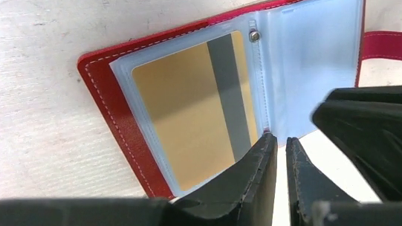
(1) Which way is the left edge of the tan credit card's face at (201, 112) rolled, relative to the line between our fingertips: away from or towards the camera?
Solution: towards the camera
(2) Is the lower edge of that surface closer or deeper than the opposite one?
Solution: deeper
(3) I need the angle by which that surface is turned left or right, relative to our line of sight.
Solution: 24 degrees right
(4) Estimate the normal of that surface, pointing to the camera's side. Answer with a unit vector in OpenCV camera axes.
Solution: x=0.36, y=0.49, z=-0.80
